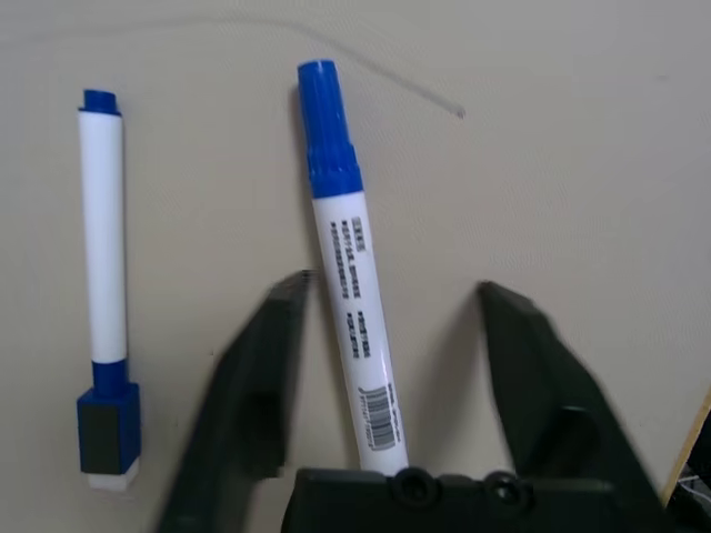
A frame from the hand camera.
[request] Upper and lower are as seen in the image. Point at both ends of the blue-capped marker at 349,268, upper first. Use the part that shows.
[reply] 312,61 and 387,475
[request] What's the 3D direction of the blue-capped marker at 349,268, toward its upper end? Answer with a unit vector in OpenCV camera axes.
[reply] x=-0.17, y=-0.97, z=-0.19
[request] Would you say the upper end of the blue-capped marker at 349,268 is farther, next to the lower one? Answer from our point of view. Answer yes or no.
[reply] no
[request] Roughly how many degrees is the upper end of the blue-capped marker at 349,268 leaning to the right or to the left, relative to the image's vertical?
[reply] left by 10 degrees
